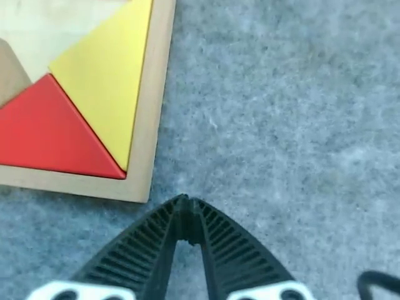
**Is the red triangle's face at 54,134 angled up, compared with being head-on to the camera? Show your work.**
Normal (right, down, forward): [-0.11, -0.13, -0.99]
Result: Yes

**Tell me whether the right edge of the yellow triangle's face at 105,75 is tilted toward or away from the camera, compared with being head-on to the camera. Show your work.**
Normal (right, down, forward): [-0.08, -0.13, -0.99]
Result: Toward the camera

